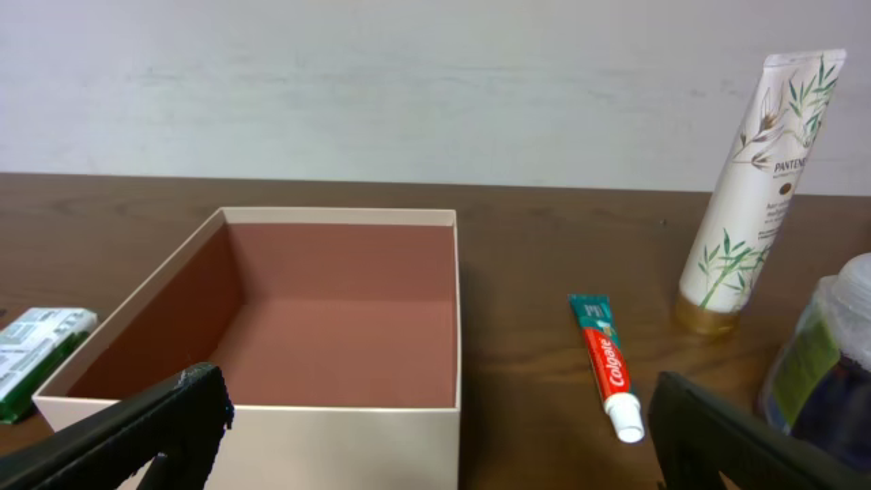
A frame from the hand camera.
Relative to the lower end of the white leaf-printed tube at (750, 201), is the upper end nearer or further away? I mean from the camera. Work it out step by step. Ends: upper (816, 48); lower (696, 330)
Axis, lower to upper (right, down, forward): x=0.03, y=-0.86, z=-0.50
Result: nearer
